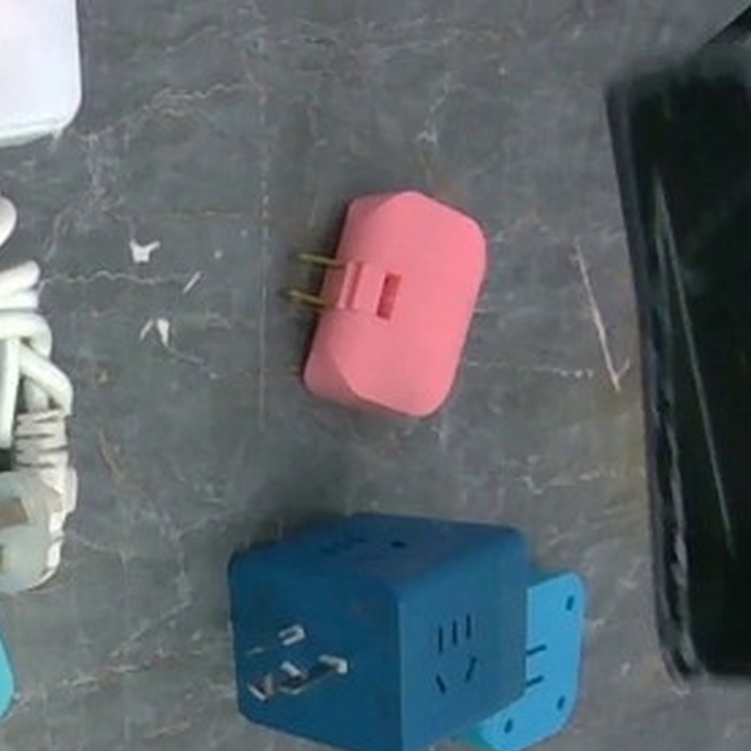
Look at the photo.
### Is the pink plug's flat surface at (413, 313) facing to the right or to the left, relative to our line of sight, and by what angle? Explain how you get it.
Normal (right, down, forward): x=0.79, y=0.03, z=-0.61
Result: to the right by 53 deg

